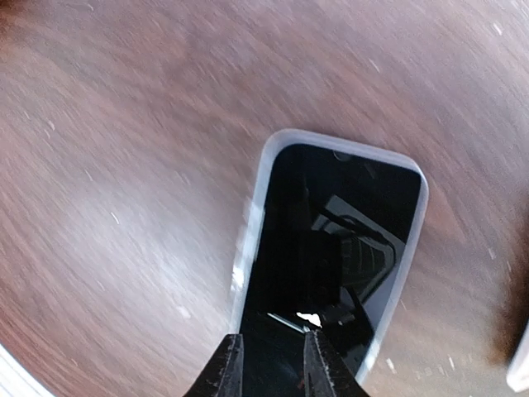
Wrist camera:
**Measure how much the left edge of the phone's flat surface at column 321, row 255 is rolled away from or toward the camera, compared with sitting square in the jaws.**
1 deg toward

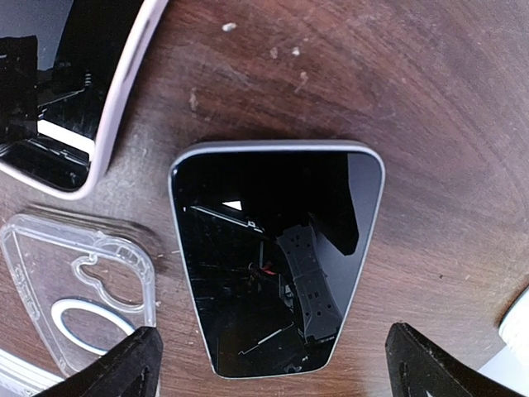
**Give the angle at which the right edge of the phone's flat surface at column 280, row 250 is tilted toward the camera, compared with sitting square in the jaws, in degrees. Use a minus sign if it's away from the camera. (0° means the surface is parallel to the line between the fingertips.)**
-8

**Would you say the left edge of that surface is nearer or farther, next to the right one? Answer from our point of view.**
Nearer

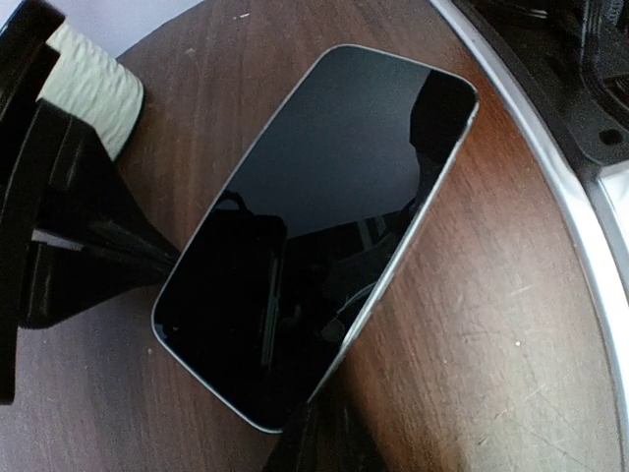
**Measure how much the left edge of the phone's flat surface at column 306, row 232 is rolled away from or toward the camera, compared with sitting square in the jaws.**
17 deg away

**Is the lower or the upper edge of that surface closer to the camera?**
Lower

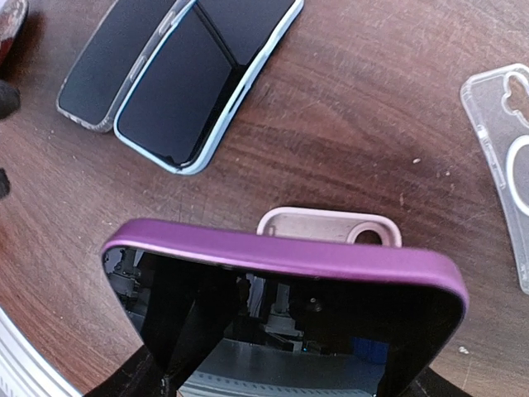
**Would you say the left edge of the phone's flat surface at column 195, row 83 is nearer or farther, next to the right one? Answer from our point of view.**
Farther

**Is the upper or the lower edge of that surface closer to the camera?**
Lower

